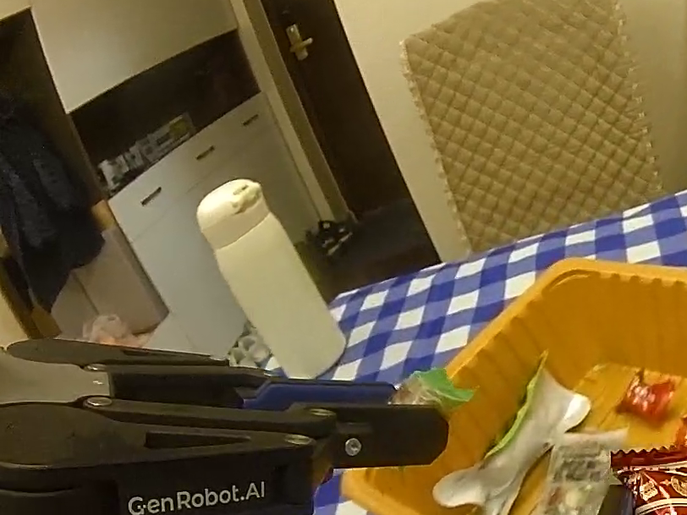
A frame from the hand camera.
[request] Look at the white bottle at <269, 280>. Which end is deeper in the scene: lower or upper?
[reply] the lower end
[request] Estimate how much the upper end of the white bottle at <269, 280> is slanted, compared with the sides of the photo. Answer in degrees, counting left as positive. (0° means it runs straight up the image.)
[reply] 28
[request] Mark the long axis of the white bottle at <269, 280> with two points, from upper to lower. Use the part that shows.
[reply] <221, 185> and <322, 372>
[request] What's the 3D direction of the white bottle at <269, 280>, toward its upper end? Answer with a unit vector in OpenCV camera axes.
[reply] (-0.44, -0.84, -0.32)
